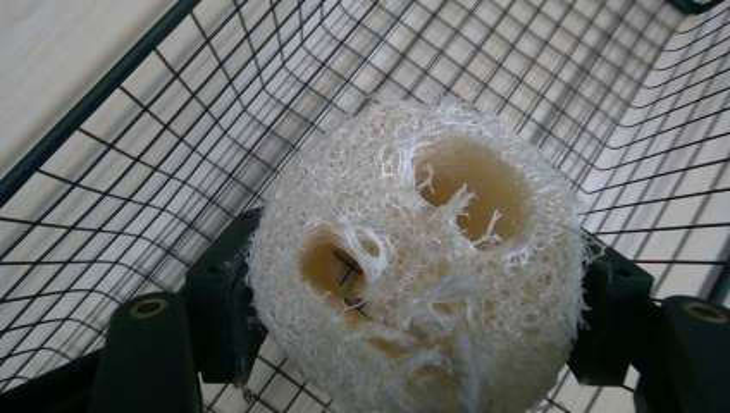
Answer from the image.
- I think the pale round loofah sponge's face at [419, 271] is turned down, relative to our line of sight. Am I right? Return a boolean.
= False
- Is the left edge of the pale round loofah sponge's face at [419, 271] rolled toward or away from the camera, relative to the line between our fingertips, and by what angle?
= 0°.
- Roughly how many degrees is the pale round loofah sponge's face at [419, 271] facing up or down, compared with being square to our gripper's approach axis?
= 39° up.
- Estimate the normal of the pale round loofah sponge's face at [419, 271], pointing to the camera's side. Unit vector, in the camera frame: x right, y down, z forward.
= [-0.01, -0.35, -0.94]
